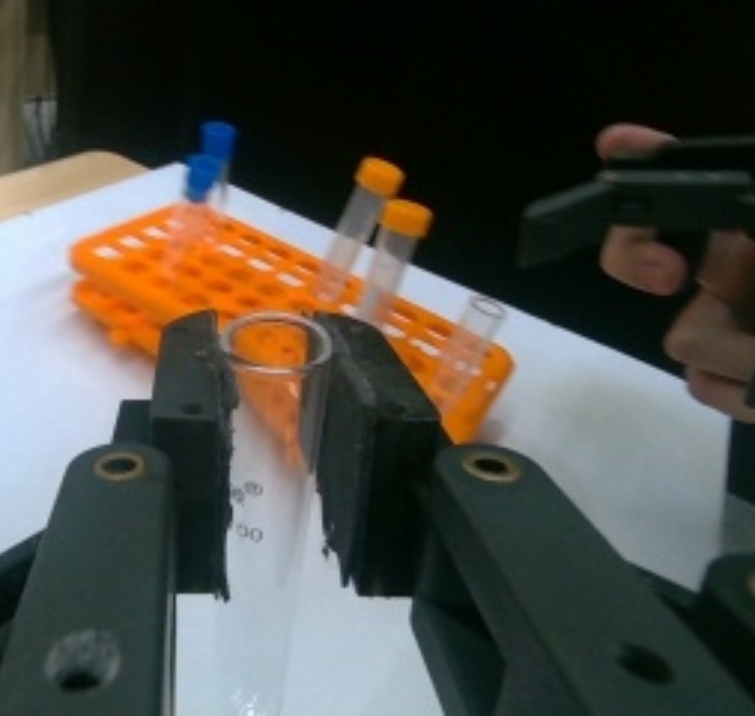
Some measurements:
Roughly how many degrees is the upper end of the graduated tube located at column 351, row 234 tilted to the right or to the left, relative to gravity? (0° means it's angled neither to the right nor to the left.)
To the right by 7 degrees
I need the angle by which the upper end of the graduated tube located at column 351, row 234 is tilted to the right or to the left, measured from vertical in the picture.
To the right by 25 degrees
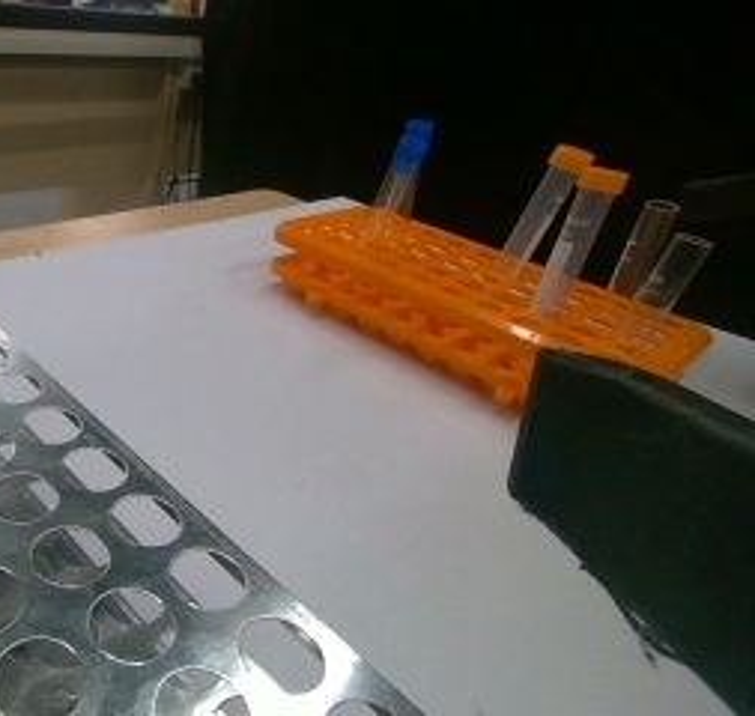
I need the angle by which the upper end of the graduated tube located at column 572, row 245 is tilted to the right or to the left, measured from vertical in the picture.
To the right by 25 degrees
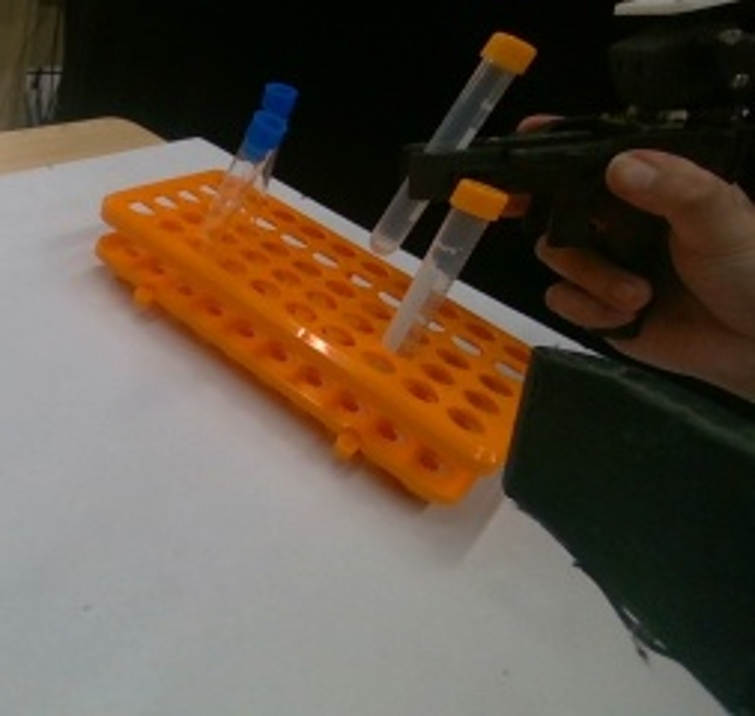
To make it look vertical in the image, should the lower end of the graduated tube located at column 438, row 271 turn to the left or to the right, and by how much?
Turn it to the right by 29 degrees
